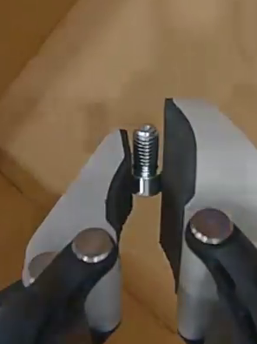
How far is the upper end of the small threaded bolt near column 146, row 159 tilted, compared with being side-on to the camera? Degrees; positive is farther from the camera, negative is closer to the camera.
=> -10
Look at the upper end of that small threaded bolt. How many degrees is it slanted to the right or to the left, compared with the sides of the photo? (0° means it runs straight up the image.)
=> left by 1°
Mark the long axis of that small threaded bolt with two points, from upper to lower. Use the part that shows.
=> column 146, row 124 and column 147, row 196
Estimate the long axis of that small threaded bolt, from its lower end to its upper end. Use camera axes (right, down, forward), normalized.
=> (-0.03, -0.98, -0.19)
